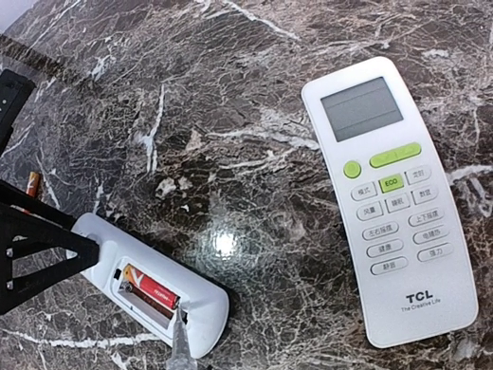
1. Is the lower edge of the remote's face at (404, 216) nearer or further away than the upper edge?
nearer
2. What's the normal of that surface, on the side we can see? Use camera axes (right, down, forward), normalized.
x=-0.39, y=-0.24, z=-0.89
